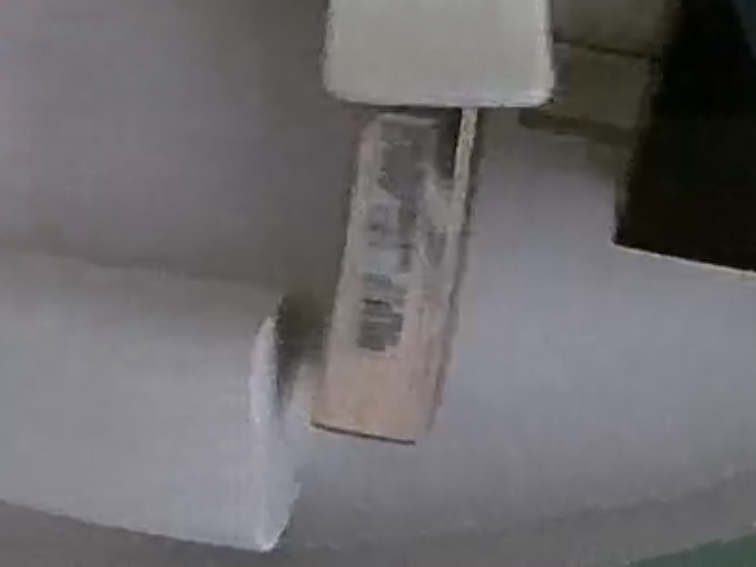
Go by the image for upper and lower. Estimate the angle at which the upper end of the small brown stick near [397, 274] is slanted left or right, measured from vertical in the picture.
8° right
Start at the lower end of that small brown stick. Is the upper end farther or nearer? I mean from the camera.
Nearer
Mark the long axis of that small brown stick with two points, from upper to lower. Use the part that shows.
[421, 105] and [371, 439]
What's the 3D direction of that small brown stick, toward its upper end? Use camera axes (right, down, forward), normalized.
[0.12, -0.91, -0.39]
